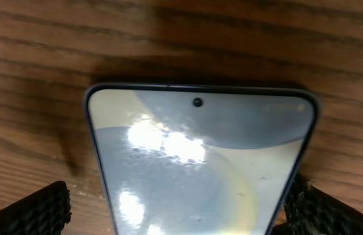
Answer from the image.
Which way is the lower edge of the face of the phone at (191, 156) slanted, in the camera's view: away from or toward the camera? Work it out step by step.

Normal (right, down, forward): (-0.03, 0.51, -0.86)
Result: away

